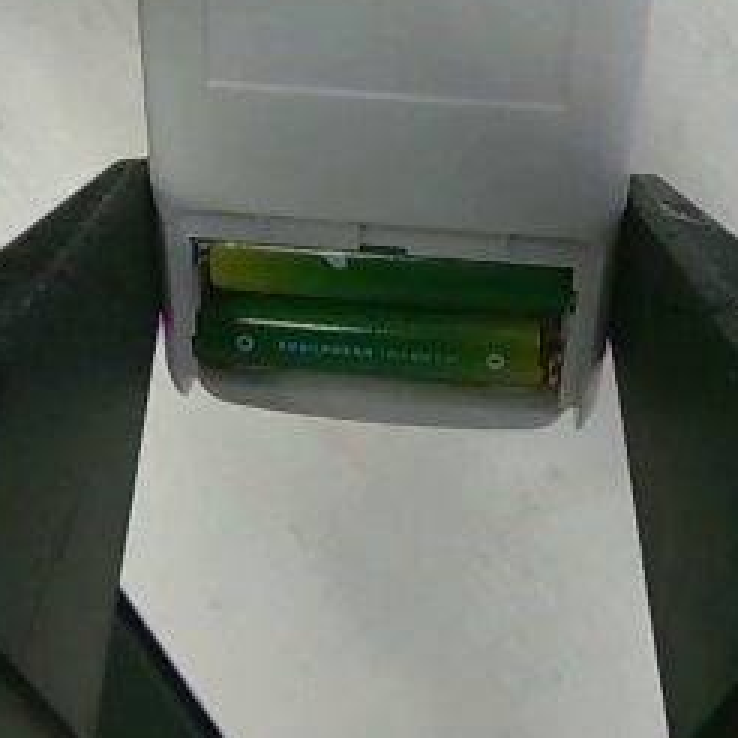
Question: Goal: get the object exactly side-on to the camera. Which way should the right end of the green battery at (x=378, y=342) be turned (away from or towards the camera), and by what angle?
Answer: Turn it 2 deg away from the camera.

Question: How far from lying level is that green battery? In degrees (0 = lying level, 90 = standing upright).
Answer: 6 deg.

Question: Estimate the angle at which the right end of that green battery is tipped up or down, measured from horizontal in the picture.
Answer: 6 deg down.

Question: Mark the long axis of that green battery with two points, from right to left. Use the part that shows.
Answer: (x=560, y=360) and (x=197, y=324)

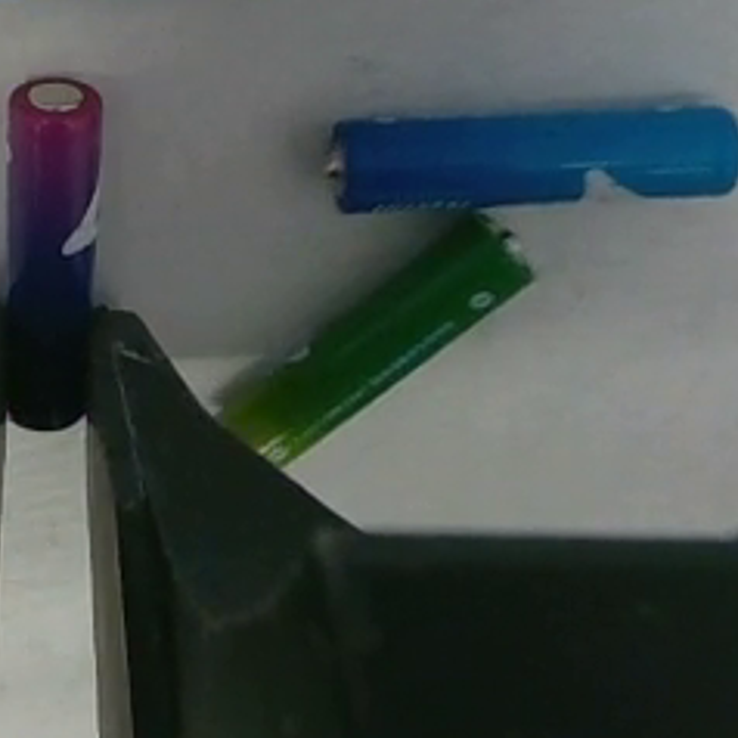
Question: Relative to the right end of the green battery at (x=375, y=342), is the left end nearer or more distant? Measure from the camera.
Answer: More distant.

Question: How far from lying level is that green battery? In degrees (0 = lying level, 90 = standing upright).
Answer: 1 deg.

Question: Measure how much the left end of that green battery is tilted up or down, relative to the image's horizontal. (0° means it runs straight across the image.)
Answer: 37 deg down.

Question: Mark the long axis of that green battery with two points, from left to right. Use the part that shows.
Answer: (x=241, y=444) and (x=513, y=237)

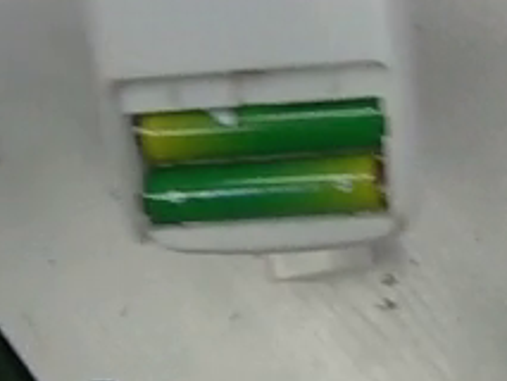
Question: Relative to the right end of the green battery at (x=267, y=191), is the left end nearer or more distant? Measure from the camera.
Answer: More distant.

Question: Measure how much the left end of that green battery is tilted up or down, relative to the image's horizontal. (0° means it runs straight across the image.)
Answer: 4 deg down.

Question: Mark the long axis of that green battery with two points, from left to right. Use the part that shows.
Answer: (x=145, y=199) and (x=385, y=183)

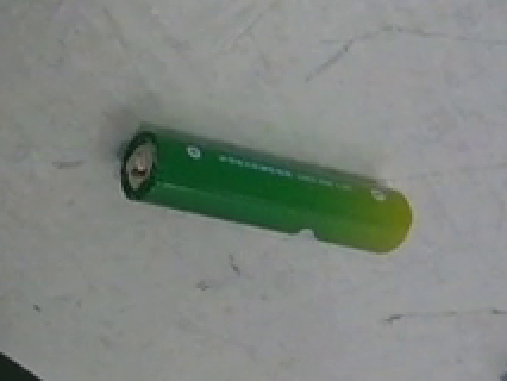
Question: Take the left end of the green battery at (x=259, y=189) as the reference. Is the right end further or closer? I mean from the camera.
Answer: Further.

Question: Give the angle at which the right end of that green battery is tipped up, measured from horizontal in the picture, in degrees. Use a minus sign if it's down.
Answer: -13

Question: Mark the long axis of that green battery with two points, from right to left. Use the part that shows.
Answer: (x=411, y=223) and (x=122, y=159)

